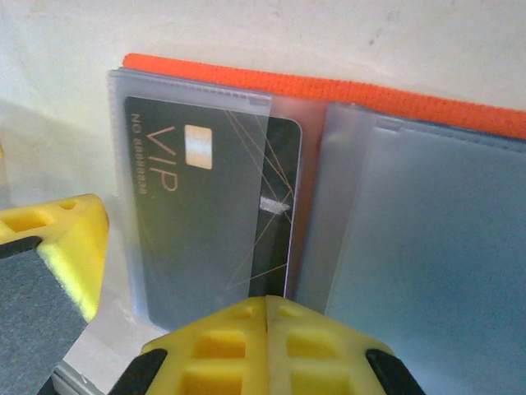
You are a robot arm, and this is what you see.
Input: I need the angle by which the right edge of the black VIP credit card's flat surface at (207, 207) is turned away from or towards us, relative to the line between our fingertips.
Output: 27 degrees towards.
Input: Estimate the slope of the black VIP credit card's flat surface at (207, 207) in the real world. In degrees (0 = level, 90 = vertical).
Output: 1 degree.
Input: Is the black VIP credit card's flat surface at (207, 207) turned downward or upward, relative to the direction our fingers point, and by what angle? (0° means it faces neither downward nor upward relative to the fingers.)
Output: 4 degrees up.
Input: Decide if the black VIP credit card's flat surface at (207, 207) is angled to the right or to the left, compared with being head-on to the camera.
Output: Left.
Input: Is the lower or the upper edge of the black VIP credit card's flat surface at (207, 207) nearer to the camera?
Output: Upper.
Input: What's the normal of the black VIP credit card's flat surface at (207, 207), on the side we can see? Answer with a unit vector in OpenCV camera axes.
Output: [-0.46, 0.34, -0.82]
